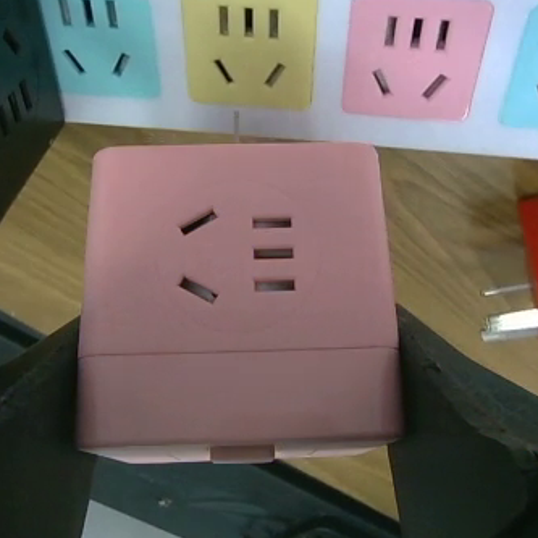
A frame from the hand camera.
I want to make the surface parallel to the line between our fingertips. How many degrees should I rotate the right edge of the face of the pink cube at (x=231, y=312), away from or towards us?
Turn it 1 deg towards us
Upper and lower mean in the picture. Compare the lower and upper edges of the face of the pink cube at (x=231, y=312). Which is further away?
Upper
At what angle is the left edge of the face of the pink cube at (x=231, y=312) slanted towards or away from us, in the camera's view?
3 deg away
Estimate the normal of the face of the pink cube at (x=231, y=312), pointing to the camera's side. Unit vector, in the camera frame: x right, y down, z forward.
x=0.00, y=-0.34, z=-0.94
